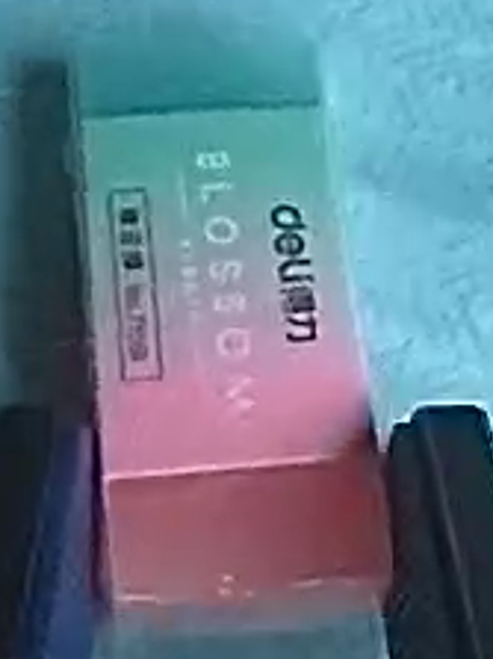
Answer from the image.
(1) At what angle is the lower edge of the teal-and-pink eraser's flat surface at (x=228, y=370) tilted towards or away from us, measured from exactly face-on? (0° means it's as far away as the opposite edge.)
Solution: 29° towards us.
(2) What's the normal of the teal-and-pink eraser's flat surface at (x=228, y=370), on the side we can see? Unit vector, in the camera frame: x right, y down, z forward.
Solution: [-0.01, -0.51, -0.86]
